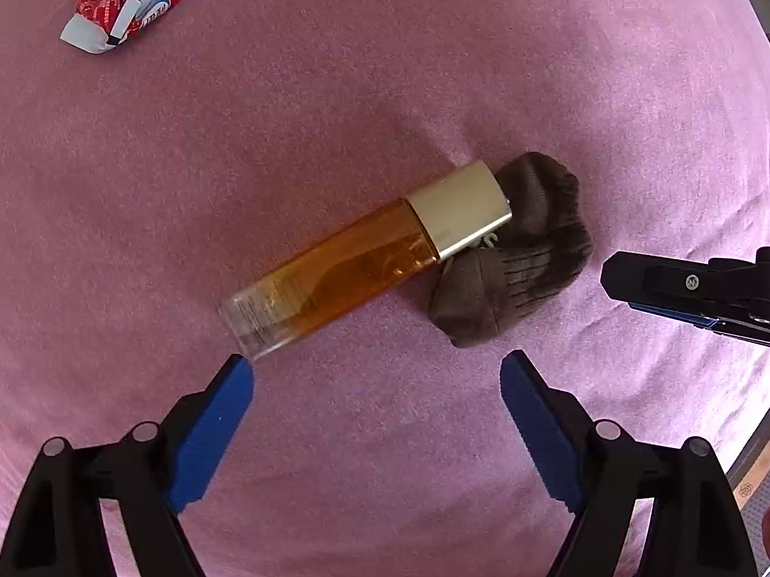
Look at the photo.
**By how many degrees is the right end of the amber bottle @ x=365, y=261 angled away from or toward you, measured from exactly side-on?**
0°.

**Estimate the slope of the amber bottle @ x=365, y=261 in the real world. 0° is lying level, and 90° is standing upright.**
1°.

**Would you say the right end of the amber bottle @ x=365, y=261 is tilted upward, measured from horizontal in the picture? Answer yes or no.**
Yes.

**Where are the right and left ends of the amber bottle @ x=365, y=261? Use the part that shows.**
x=500, y=185 and x=232, y=338

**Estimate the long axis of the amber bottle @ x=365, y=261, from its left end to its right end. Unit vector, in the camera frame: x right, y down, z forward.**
(0.87, -0.50, 0.01)

